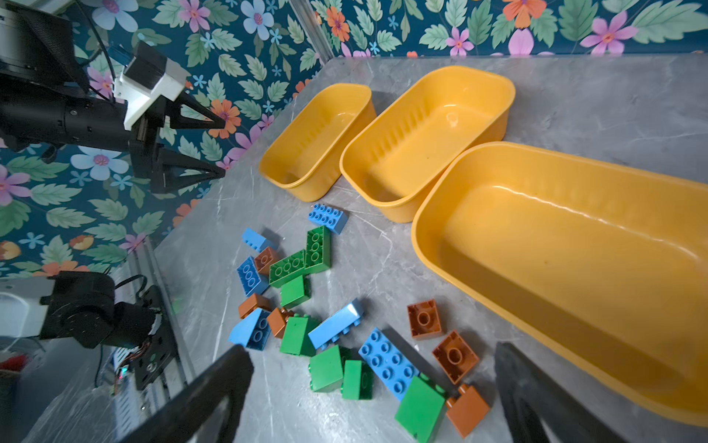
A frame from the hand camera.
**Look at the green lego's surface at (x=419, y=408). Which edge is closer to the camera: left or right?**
right

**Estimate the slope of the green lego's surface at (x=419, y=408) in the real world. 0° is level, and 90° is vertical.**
0 degrees

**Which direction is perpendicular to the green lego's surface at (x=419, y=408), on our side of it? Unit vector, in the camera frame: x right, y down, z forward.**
(-0.45, -0.51, -0.73)

